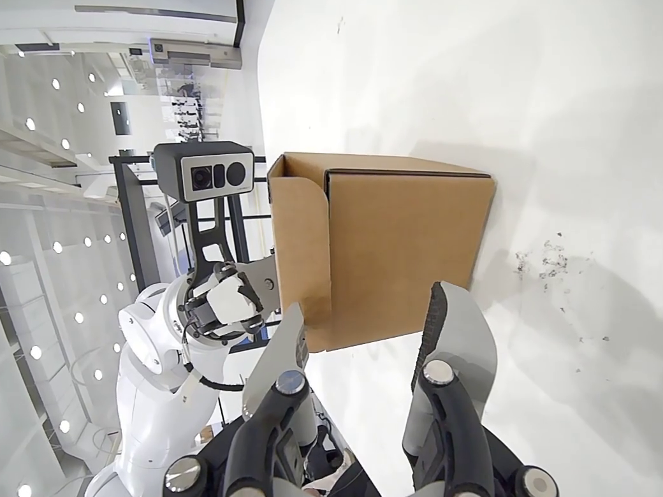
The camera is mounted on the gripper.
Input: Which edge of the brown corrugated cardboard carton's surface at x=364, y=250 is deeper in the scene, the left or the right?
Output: right
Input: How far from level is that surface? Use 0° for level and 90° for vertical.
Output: 83 degrees
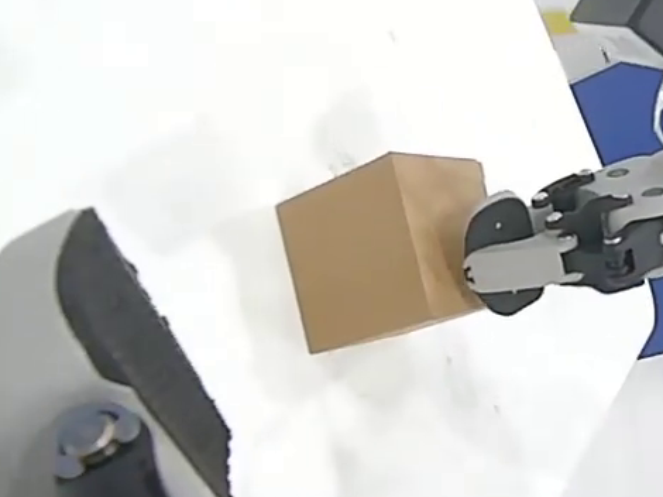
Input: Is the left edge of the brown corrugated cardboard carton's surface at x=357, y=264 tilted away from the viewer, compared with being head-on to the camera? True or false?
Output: true
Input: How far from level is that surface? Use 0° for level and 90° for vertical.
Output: 88 degrees
